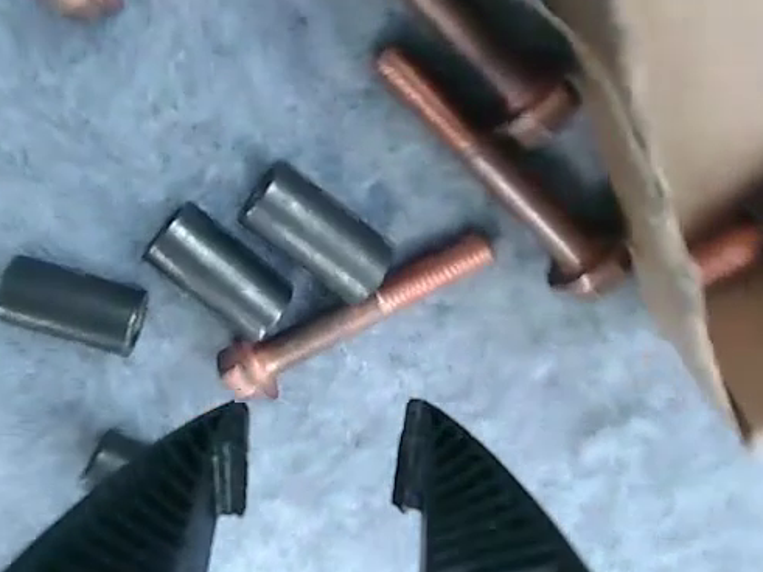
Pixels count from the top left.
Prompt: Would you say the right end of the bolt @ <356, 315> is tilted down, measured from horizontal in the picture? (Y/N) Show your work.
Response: Ends: right <489, 243>; left <226, 385>
Result: N

